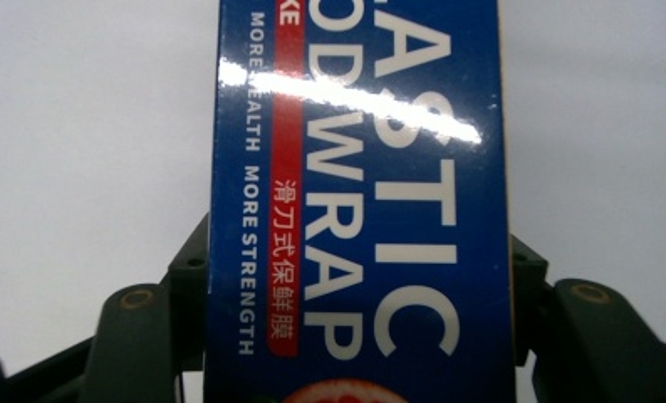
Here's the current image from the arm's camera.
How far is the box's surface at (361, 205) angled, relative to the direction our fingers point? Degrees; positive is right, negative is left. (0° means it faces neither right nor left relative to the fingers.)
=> -2
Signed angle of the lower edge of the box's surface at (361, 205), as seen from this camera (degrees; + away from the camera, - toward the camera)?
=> -6
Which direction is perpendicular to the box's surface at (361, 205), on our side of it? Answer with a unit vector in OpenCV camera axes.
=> x=0.03, y=-0.11, z=-0.99
